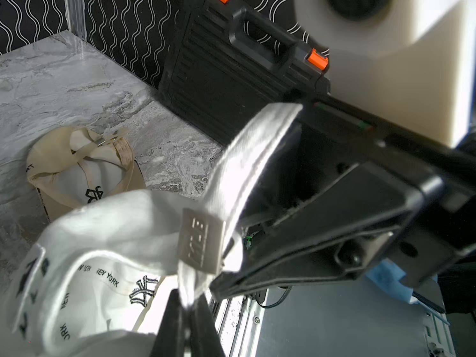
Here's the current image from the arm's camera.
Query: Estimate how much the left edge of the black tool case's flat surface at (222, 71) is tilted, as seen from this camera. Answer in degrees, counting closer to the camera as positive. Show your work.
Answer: Normal (right, down, forward): [-0.30, 0.62, -0.72]
Result: -21
